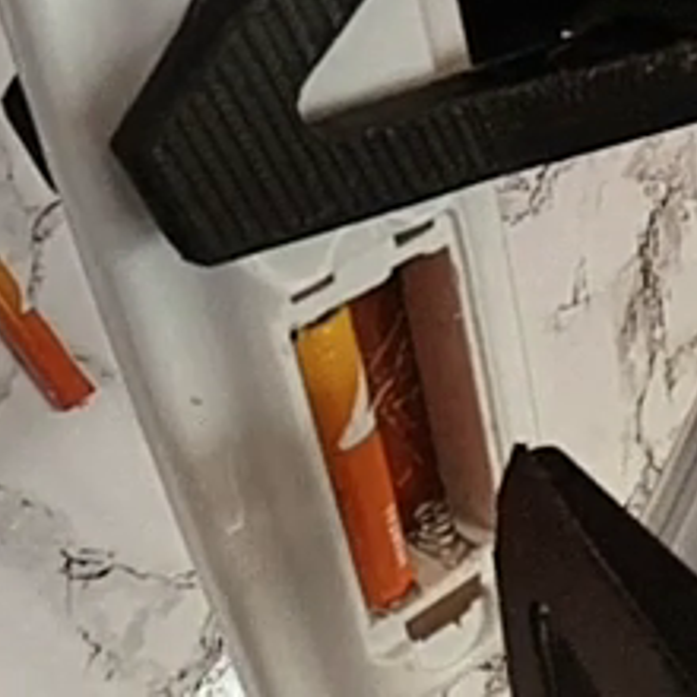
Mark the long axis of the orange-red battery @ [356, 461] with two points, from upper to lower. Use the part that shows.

[317, 315] and [395, 608]

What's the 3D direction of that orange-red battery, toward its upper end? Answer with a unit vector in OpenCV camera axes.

(-0.22, -0.84, -0.50)

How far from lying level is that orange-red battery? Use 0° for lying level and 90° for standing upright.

32 degrees

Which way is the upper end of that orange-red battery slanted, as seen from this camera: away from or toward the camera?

toward the camera

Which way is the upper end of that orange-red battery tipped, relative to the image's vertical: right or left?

left

